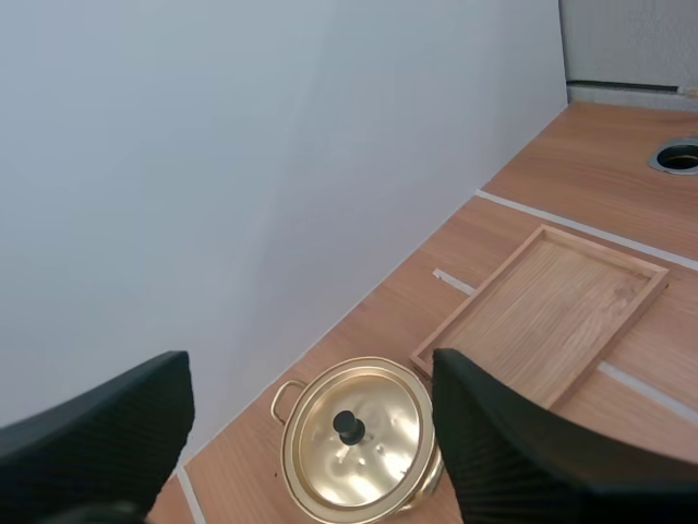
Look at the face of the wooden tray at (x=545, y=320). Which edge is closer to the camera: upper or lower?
The lower edge
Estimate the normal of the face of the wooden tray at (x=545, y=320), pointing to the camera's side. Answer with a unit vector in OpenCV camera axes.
x=-0.41, y=-0.65, z=-0.64
